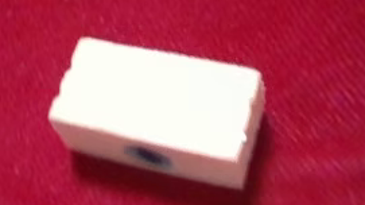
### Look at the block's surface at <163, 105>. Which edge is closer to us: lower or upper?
lower

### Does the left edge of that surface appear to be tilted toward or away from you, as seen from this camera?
away

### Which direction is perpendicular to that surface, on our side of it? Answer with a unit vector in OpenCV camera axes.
(-0.16, -0.34, -0.92)

